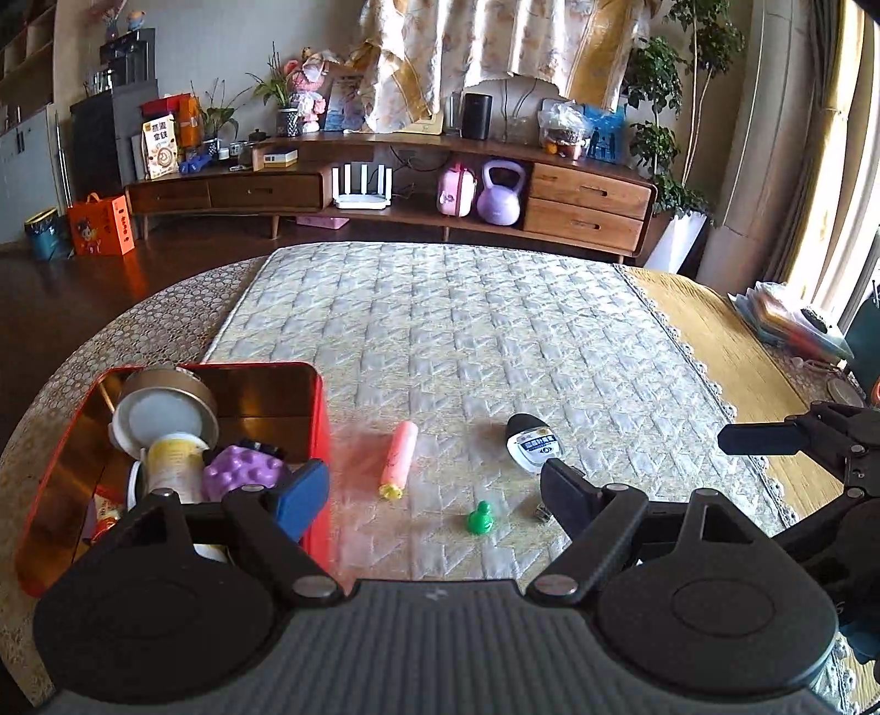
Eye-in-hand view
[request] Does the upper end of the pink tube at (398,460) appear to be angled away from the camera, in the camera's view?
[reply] yes
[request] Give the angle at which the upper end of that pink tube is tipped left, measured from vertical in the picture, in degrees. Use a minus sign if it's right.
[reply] -14
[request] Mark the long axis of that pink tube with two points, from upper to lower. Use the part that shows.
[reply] (408,420) and (389,500)
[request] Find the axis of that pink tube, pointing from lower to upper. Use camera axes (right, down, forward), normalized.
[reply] x=0.13, y=-0.65, z=0.75
